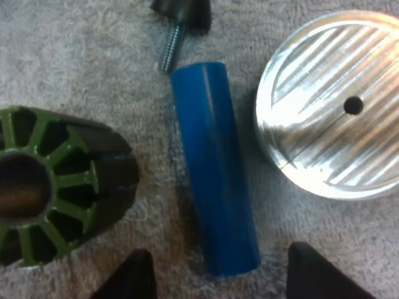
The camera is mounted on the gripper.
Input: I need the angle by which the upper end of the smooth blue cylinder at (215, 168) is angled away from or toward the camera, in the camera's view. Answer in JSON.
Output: {"direction": "toward", "degrees": 5}
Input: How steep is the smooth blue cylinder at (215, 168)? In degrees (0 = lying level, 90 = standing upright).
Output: 2°
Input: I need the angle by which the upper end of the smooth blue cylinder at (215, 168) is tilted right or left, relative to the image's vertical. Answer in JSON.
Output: {"direction": "left", "degrees": 10}
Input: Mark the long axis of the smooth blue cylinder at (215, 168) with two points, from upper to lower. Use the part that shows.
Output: (197, 63) and (233, 275)
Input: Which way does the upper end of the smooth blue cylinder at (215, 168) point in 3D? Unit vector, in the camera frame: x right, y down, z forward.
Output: [-0.17, -0.99, -0.02]
